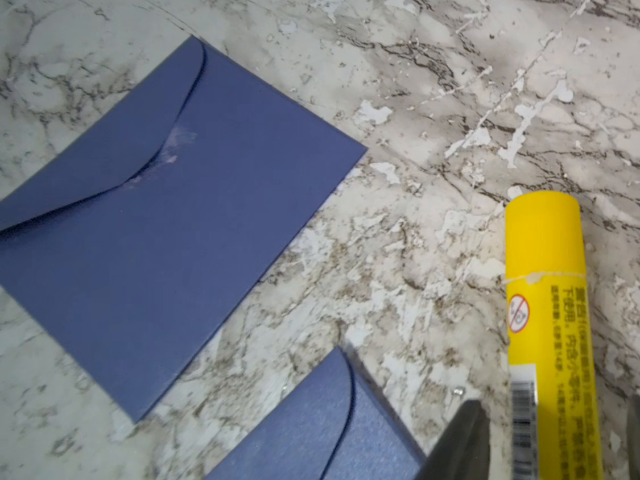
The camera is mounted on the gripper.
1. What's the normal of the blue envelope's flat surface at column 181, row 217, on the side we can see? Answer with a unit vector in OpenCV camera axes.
x=-0.50, y=-0.32, z=-0.80
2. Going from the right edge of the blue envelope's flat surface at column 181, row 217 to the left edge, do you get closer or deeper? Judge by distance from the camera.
Deeper.
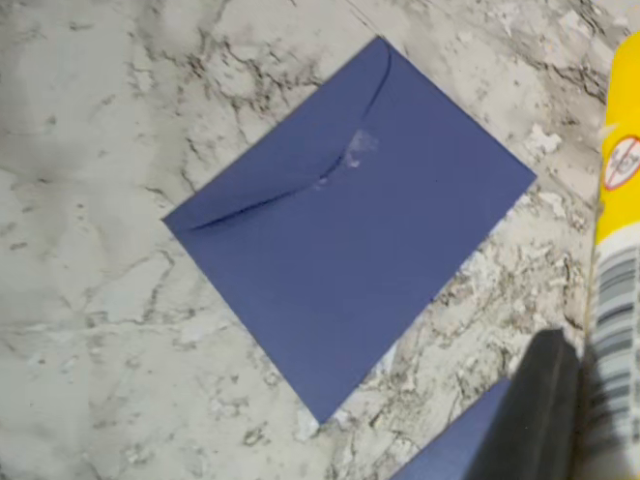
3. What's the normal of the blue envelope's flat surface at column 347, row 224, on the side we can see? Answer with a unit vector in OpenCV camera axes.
x=-0.38, y=-0.32, z=-0.87
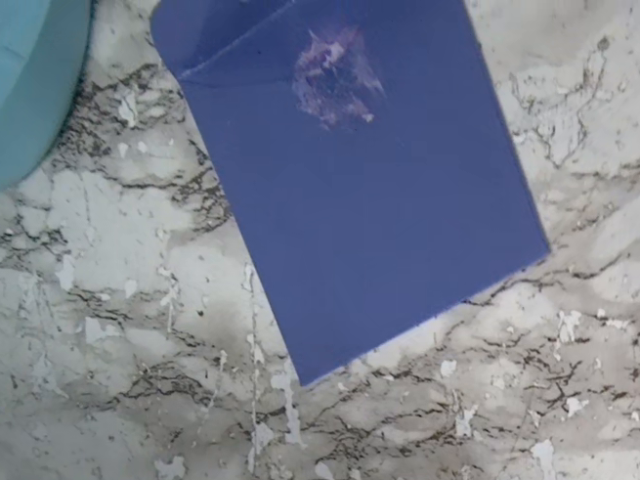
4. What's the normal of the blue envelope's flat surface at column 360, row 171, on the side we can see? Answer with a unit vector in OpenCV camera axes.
x=-0.56, y=-0.20, z=-0.80
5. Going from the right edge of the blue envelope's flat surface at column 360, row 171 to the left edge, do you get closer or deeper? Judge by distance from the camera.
Deeper.
